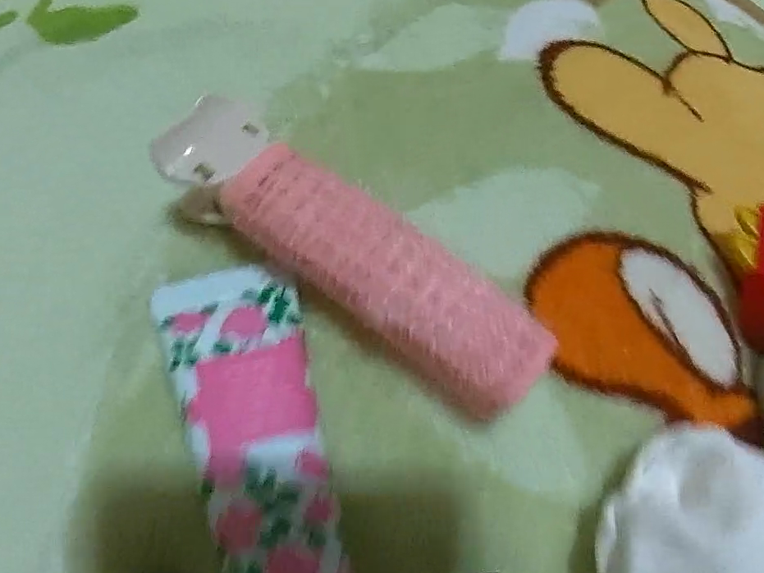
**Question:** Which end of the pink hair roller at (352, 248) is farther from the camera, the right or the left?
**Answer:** left

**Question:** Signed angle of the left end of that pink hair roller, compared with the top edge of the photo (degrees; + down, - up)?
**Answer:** -36

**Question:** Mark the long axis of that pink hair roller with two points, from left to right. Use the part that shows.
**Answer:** (165, 126) and (527, 392)

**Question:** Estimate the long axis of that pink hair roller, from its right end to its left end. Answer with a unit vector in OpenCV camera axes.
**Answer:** [-0.78, -0.61, 0.12]

